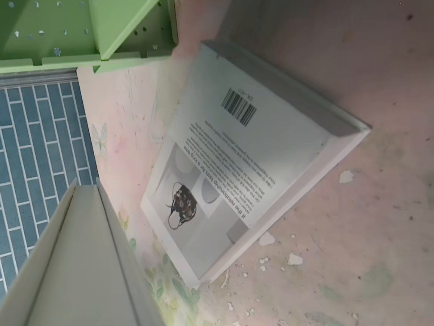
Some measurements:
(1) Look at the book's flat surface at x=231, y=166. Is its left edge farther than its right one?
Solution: yes
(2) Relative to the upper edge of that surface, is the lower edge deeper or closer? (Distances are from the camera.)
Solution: deeper
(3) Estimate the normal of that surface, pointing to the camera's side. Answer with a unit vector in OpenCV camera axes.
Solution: (-0.69, 0.13, -0.72)
